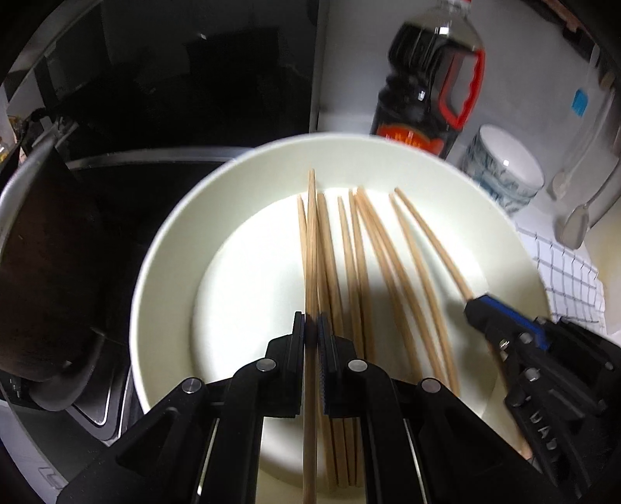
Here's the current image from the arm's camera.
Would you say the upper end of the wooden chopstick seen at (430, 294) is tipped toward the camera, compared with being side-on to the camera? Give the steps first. Ends: upper (390, 194); lower (456, 396)
Axis, lower to upper (right, down, forward): [-0.15, -0.85, 0.51]
Result: no
